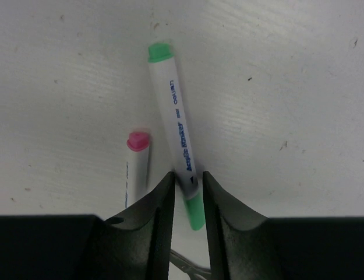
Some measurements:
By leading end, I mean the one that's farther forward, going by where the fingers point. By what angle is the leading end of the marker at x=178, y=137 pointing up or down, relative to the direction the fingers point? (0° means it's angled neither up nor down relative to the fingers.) Up by 65°.
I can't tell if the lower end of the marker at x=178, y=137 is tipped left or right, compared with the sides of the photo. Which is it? Right.
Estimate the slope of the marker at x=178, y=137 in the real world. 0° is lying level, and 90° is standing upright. 4°.
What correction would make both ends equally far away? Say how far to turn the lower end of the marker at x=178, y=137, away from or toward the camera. Turn it toward the camera by 26°.
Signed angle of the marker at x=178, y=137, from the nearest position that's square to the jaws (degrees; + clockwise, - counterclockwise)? -12
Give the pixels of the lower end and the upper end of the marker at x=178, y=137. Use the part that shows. x=200, y=229 and x=155, y=43
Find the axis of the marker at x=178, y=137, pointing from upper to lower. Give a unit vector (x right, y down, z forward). x=0.21, y=0.90, z=0.39
